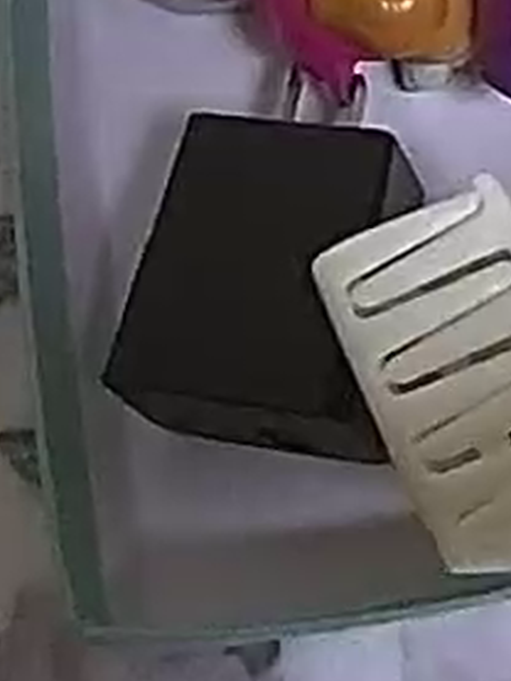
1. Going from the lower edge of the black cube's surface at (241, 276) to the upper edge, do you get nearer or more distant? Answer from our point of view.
More distant
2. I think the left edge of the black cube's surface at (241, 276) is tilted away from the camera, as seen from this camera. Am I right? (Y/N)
Y
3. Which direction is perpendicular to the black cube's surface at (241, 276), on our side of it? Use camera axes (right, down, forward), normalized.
(-0.30, -0.37, -0.88)
